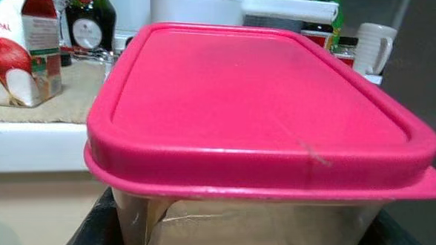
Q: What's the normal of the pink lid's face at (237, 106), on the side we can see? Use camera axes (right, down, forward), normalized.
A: x=0.09, y=-0.86, z=-0.49
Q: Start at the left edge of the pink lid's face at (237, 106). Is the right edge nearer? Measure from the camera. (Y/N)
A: N
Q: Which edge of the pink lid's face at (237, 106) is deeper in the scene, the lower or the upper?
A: The upper edge.
